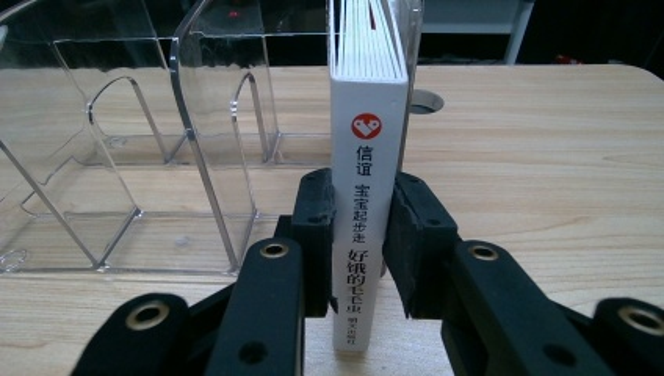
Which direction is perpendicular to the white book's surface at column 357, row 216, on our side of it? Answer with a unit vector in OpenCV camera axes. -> x=-0.03, y=0.57, z=-0.82
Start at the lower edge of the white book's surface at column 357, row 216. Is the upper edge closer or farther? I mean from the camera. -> closer
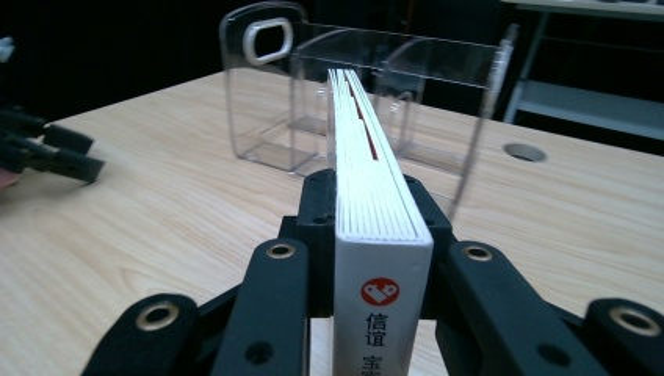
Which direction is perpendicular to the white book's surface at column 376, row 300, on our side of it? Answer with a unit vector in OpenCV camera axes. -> x=0.03, y=0.39, z=-0.92
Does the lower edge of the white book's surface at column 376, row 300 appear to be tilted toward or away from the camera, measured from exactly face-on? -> away from the camera
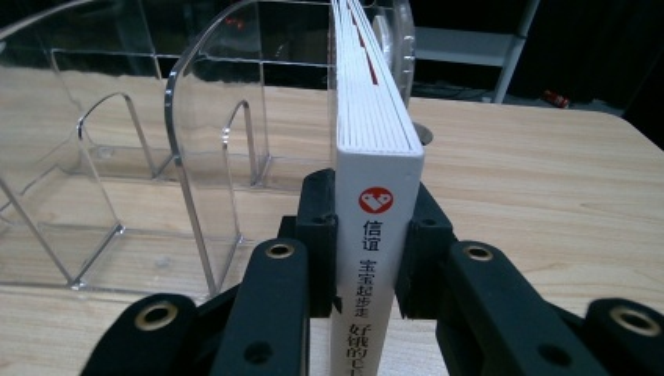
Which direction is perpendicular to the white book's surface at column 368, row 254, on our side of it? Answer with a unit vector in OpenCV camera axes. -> x=0.01, y=0.48, z=-0.88
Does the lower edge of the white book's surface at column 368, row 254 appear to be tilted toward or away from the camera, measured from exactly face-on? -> away from the camera
